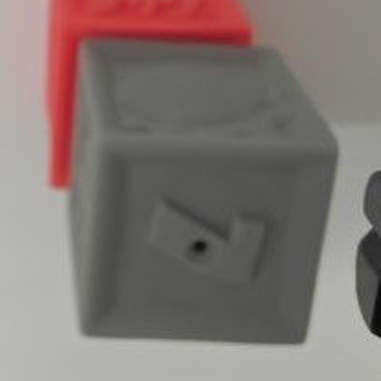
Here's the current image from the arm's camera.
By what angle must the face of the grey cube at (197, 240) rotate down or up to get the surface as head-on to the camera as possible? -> turn it 34 deg up
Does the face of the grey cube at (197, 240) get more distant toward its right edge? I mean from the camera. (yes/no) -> yes
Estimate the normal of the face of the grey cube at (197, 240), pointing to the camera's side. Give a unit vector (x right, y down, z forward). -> (0.16, 0.50, -0.85)
